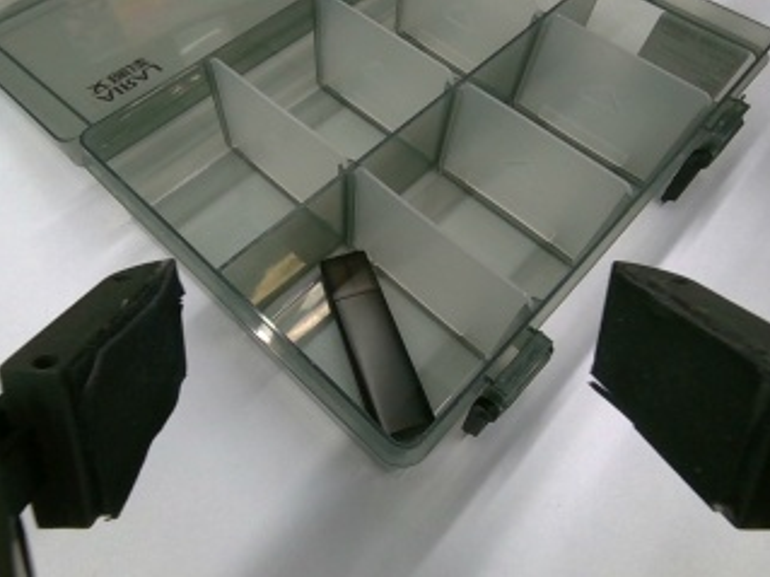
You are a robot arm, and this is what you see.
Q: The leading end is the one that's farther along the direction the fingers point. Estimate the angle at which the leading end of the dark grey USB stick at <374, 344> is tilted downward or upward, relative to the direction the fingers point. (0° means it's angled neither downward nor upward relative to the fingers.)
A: 45° up
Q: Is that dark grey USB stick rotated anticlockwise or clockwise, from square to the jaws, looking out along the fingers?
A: anticlockwise
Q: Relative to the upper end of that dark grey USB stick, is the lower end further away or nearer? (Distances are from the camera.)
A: nearer
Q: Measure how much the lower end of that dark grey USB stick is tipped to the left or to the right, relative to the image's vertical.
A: 21° right
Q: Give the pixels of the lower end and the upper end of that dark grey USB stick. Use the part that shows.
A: <410, 437> and <339, 255>
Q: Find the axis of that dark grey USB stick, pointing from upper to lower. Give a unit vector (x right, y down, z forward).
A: (0.36, 0.84, -0.41)
